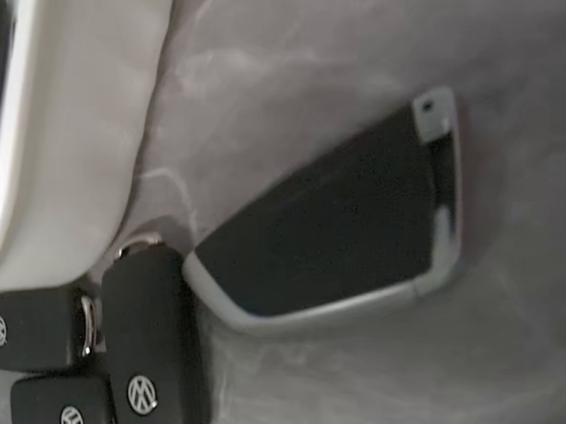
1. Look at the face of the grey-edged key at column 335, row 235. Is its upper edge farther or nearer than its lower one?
farther
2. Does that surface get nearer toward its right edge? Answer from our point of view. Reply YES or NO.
YES
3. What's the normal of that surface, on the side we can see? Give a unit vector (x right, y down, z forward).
(-0.41, -0.16, -0.90)
